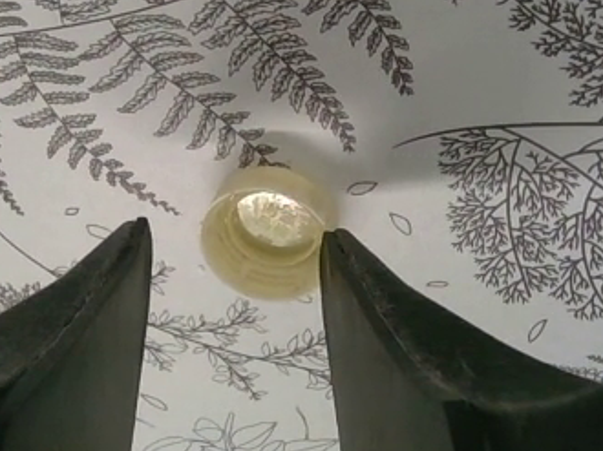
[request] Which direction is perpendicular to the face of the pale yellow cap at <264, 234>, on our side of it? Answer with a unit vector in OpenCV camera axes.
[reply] [-0.23, 0.45, -0.86]
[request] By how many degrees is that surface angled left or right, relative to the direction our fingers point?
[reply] Left by 20 degrees
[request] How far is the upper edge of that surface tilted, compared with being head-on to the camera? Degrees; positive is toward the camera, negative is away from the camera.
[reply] 29
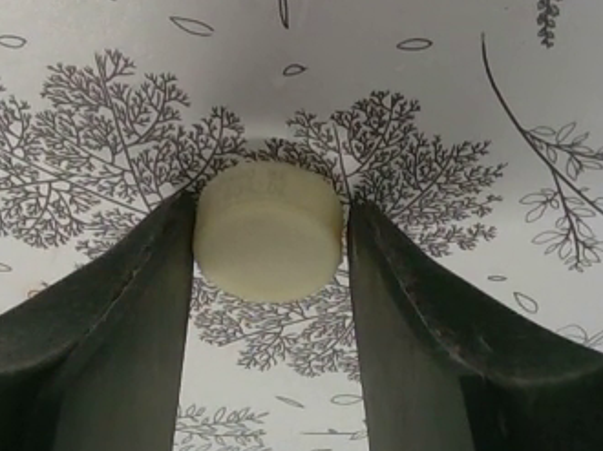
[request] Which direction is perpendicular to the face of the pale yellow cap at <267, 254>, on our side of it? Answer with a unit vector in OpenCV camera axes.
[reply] [0.00, 0.67, -0.74]
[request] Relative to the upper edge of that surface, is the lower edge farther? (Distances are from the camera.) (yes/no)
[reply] Yes
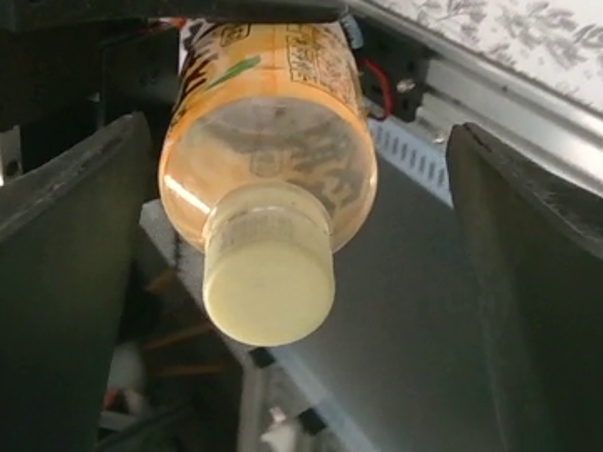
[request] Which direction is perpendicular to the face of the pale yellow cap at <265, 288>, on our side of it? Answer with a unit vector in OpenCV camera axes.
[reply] [0.05, 0.50, -0.87]
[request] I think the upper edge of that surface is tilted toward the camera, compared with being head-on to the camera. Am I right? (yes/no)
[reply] Yes
